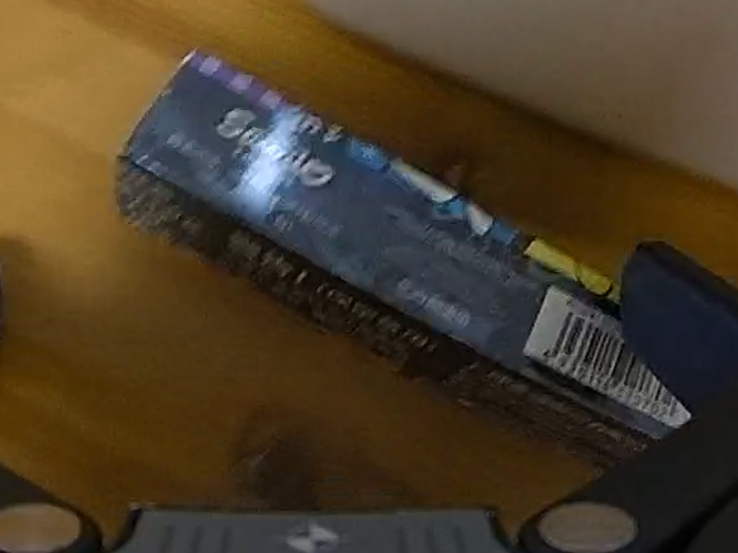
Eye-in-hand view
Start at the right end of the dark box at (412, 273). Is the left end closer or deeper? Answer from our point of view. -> closer
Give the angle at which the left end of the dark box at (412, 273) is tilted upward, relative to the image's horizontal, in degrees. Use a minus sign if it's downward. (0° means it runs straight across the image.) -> 30
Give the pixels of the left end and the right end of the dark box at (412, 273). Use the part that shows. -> (144, 113) and (683, 421)
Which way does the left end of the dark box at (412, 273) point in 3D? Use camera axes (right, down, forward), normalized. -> x=-0.86, y=-0.50, z=-0.11
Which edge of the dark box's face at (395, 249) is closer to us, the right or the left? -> left
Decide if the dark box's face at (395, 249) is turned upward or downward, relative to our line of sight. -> up
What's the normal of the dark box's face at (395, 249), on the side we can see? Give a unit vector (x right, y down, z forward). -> x=0.24, y=-0.18, z=-0.95
